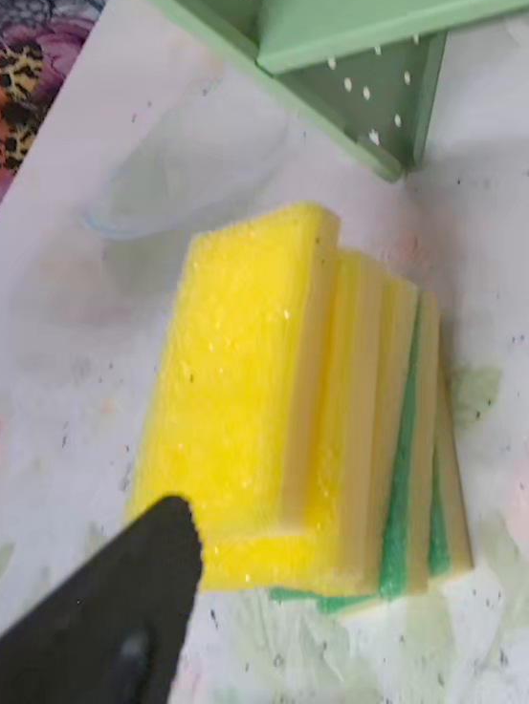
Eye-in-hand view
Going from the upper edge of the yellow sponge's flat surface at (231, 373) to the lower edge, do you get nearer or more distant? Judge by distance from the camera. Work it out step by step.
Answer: Normal (right, down, forward): (-0.71, -0.29, -0.64)
Result: Nearer
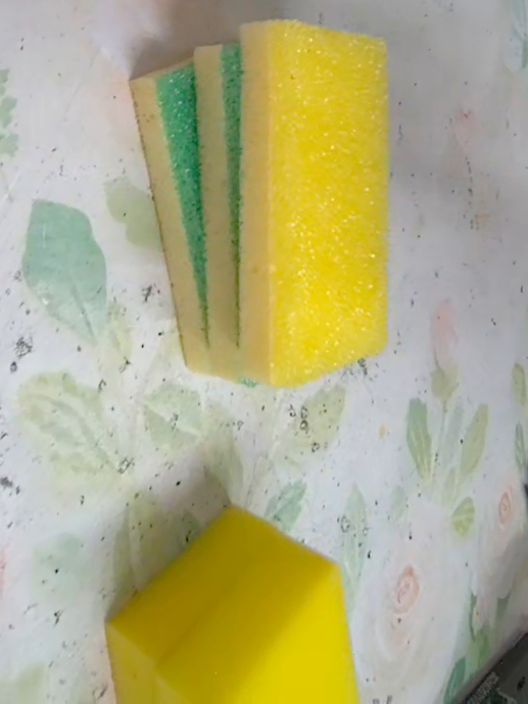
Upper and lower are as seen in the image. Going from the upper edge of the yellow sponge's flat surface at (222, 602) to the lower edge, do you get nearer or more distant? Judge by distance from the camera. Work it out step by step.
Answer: Normal (right, down, forward): (-0.16, -0.88, -0.45)
Result: Nearer
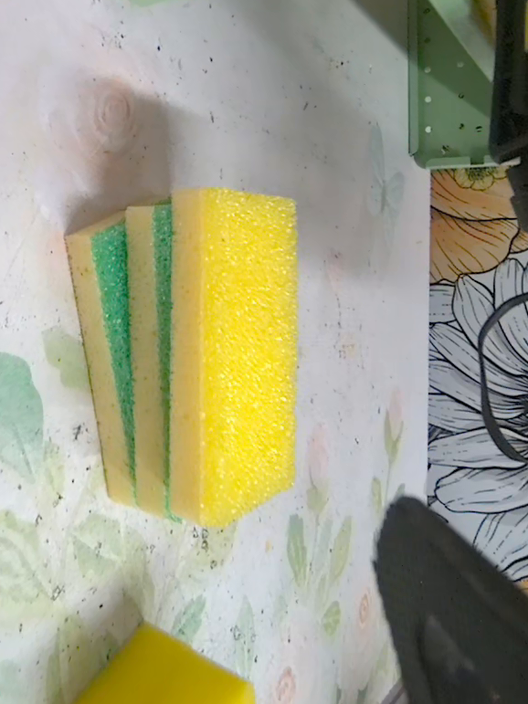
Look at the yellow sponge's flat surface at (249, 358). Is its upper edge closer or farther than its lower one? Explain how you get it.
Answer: Normal (right, down, forward): (0.88, 0.09, -0.47)
Result: Closer
